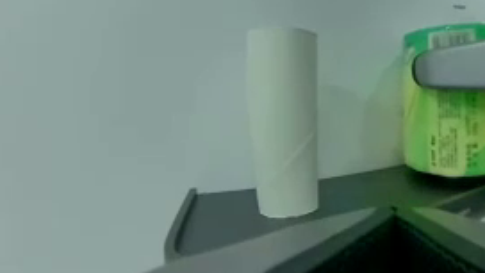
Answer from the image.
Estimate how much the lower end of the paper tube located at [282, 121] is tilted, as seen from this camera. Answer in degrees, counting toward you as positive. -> -6
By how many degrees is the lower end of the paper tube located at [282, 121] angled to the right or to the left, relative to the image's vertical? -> right by 3 degrees
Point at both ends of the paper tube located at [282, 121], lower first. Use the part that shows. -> [290, 216] and [281, 27]
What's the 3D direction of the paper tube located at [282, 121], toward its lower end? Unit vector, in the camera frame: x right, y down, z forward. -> x=0.06, y=0.99, z=0.13
